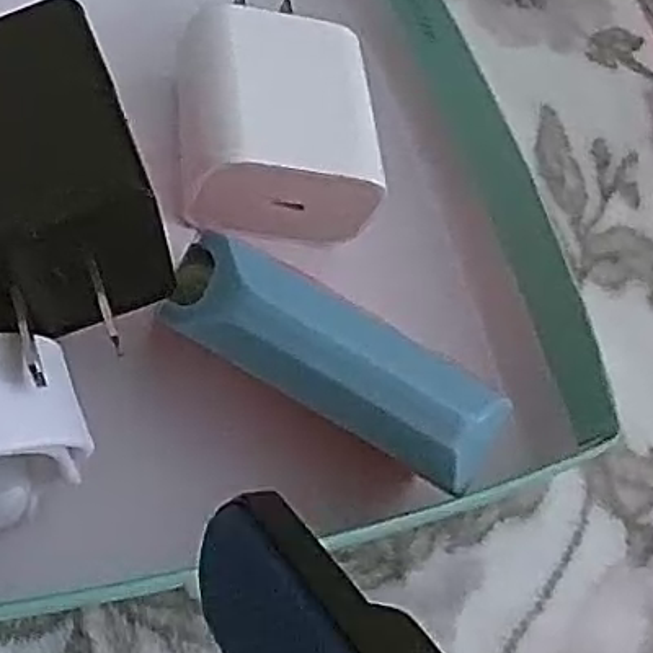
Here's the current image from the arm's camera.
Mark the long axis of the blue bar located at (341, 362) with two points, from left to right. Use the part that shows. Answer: (180, 269) and (498, 457)
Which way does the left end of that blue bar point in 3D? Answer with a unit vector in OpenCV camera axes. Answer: [-0.85, -0.48, -0.20]
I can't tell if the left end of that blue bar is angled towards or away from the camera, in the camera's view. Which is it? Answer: Towards.
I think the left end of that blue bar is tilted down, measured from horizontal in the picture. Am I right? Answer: No.
